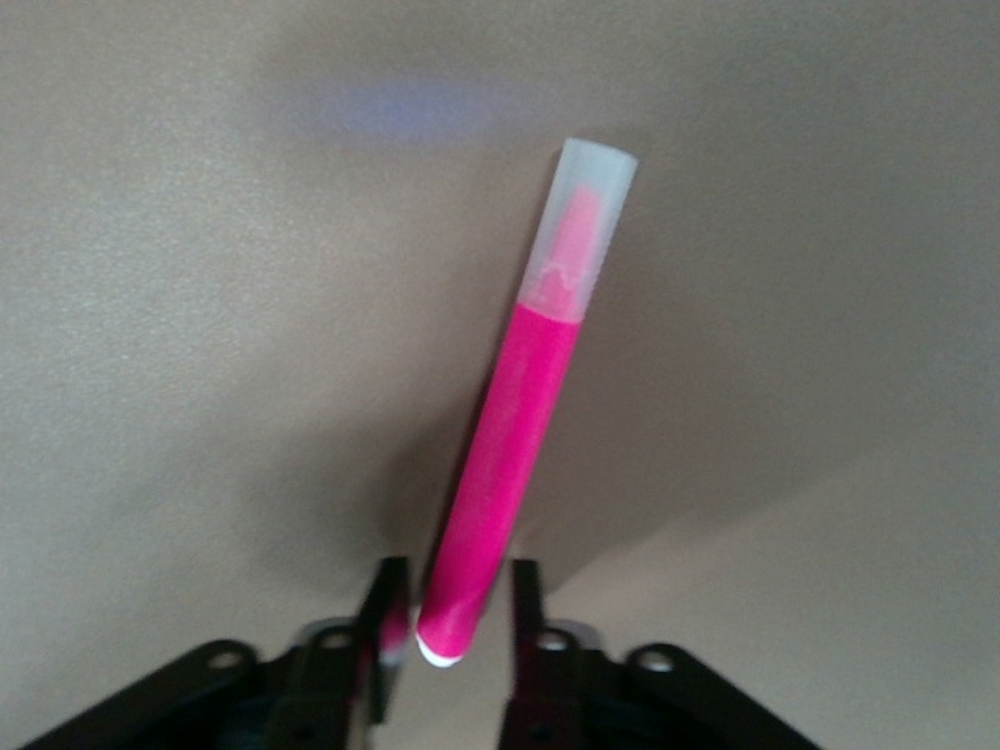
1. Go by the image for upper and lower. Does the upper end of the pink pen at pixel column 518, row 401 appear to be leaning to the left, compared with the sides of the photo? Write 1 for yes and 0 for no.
0
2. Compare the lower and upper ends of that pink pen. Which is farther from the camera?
Lower
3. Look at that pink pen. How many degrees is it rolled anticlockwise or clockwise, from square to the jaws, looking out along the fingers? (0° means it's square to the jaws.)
Clockwise by 17°
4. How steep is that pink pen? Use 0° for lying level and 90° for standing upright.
3°
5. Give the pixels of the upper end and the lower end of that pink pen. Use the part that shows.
column 600, row 144 and column 434, row 664
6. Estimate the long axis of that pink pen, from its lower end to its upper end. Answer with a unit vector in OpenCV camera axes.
[0.29, -0.93, -0.24]
